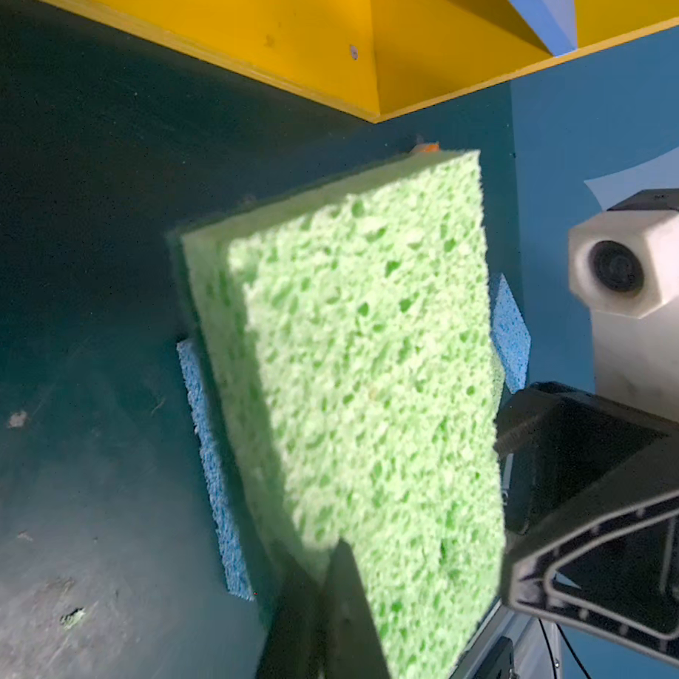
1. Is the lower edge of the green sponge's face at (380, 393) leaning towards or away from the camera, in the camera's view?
away
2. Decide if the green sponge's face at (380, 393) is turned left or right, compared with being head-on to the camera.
right
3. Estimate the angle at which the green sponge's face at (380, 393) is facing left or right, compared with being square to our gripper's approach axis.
right by 42°
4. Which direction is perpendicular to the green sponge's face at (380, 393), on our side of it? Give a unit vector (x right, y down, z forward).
[0.69, 0.16, -0.71]
